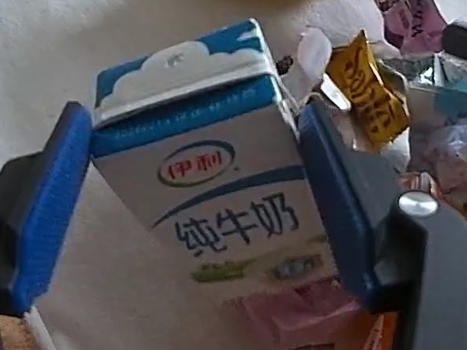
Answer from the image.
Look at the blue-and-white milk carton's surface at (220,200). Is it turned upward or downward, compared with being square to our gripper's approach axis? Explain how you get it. Normal (right, down, forward): (0.10, 0.73, -0.68)
Fingers: (-0.08, -0.60, 0.79)
Result: down
